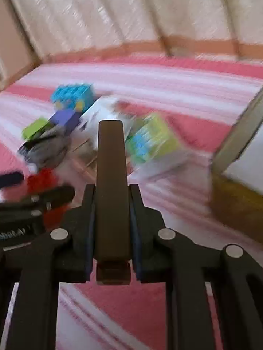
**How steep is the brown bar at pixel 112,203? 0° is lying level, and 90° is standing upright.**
6 degrees

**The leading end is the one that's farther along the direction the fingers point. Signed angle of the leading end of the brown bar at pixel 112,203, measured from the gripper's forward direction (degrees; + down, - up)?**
-28

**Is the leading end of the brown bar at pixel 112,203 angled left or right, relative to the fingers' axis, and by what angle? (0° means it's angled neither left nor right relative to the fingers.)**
right by 1 degree

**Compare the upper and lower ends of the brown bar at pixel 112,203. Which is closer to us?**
the lower end

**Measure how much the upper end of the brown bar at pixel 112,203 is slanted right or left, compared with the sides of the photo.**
right by 1 degree

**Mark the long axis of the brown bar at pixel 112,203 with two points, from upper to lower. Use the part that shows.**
113,120 and 111,285

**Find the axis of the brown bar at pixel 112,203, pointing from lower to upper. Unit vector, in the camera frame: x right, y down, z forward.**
[-0.05, -0.81, 0.59]

